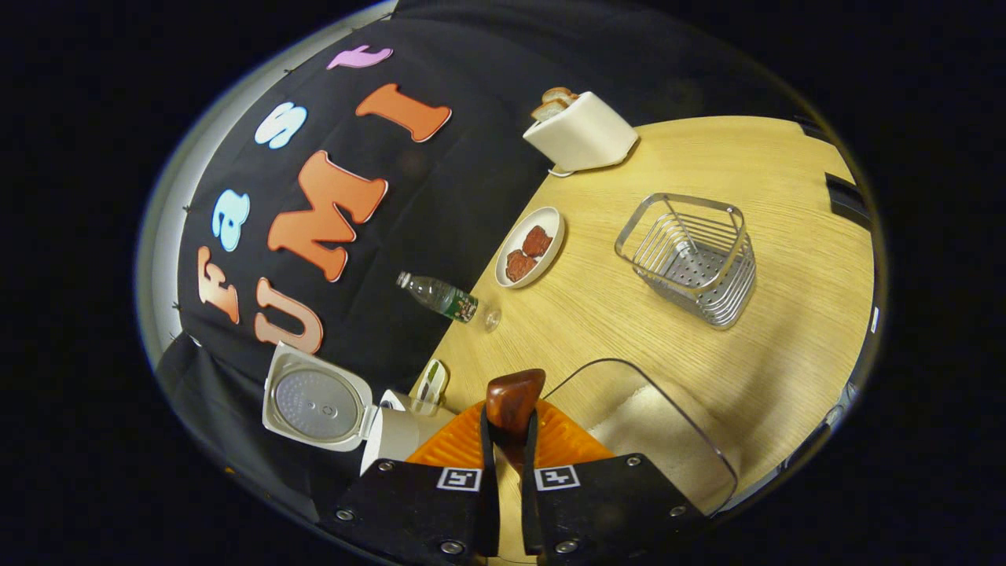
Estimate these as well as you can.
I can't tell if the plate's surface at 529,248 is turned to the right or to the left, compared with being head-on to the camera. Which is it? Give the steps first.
Normal (right, down, forward): x=-0.81, y=-0.40, z=-0.43
Result: Left.
